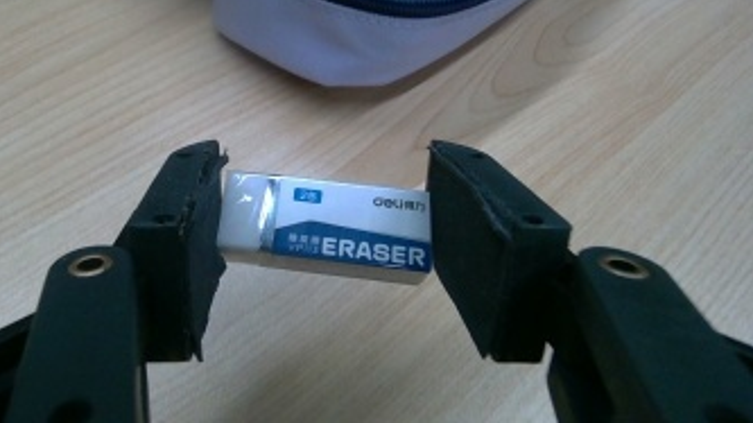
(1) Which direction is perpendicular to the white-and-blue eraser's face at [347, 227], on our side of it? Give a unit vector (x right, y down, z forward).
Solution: x=0.20, y=-0.31, z=-0.93
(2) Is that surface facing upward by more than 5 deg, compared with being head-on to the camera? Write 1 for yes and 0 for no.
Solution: 1
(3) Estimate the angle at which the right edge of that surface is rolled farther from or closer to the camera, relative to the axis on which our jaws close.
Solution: 1 deg farther
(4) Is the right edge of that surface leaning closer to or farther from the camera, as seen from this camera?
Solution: farther
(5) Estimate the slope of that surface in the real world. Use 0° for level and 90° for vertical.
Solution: 13 deg
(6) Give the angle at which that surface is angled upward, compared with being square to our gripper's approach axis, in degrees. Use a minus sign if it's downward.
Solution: 42
